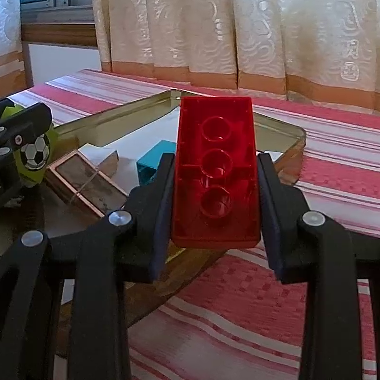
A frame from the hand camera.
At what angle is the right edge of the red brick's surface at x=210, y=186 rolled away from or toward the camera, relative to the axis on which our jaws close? 6° toward the camera
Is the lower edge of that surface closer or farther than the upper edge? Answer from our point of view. Closer
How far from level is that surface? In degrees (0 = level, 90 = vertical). 32°
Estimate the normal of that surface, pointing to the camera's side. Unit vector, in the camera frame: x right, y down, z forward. x=-0.18, y=-0.34, z=-0.92
